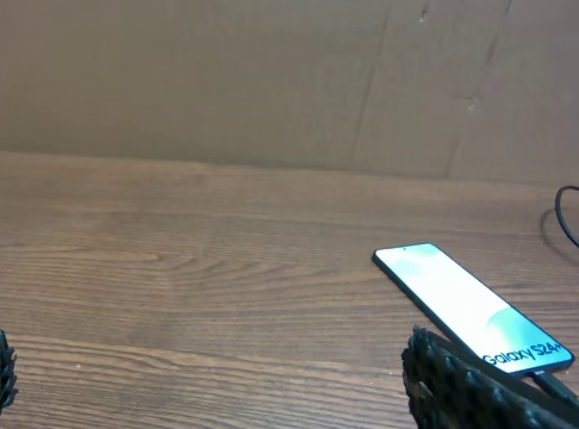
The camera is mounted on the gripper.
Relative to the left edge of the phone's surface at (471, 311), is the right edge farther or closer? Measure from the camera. farther
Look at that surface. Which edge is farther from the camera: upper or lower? upper
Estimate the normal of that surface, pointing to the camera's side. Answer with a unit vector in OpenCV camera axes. [0.11, -0.86, -0.50]
